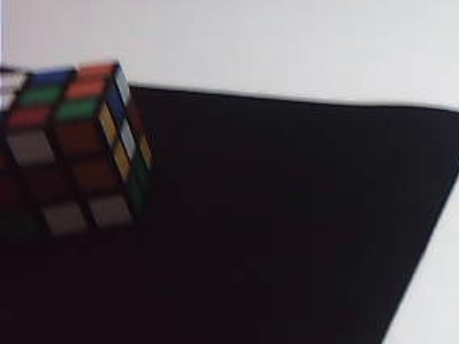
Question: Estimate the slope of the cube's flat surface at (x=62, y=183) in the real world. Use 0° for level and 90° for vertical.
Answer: 90°

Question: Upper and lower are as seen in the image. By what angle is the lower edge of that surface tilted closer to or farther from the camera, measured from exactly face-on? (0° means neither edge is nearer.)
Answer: 35° farther from the camera

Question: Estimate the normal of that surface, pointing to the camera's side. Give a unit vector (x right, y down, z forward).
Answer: [-0.04, 0.56, -0.83]

